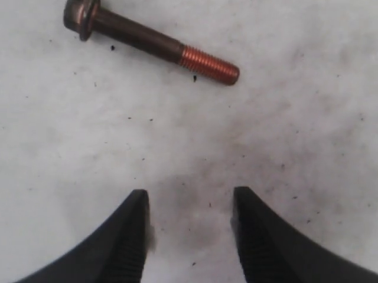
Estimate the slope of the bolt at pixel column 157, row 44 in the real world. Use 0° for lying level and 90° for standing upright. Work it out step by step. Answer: Ends: right column 238, row 77; left column 65, row 6
Axis, left to right (right, down, forward): (0.92, 0.31, 0.23)
Up: (0.02, 0.41, -0.91)
Result: 4°
